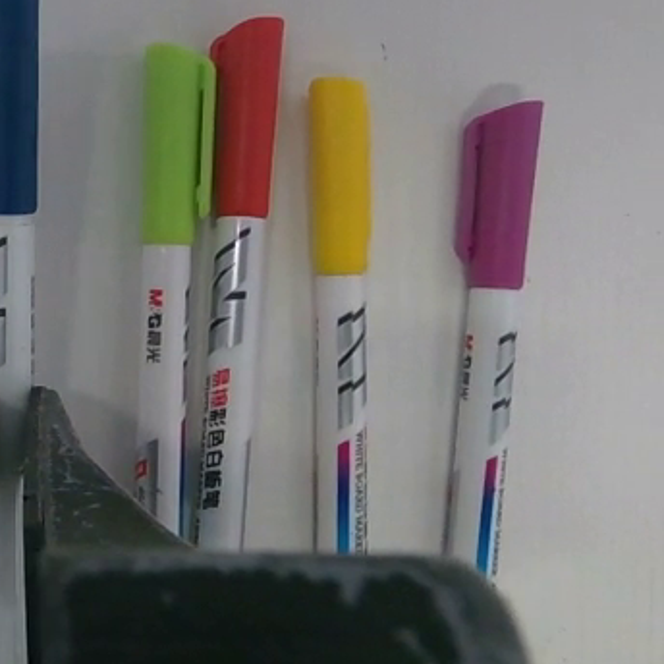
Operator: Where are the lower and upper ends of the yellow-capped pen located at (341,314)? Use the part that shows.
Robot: (340,552) and (340,76)
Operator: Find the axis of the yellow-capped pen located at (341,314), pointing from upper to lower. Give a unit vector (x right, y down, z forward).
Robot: (0.00, 1.00, 0.07)
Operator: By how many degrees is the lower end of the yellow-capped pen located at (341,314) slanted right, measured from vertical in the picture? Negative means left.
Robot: 0
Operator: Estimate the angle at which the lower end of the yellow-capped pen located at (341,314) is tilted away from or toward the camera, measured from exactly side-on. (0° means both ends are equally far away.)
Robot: Away by 3 deg.
